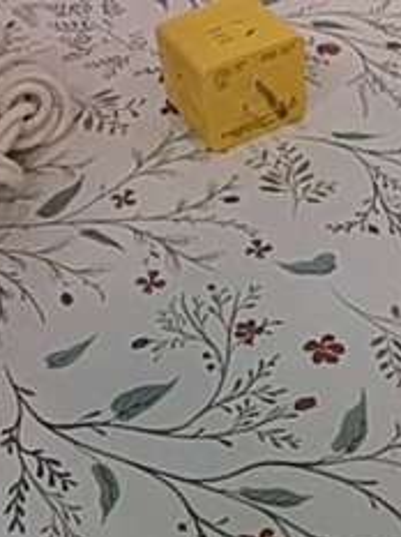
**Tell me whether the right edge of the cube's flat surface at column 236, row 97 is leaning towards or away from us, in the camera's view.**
Away

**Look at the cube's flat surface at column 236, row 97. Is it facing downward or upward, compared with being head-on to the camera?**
Down

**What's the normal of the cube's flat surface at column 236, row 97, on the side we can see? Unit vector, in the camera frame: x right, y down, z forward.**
(0.45, 0.63, -0.63)

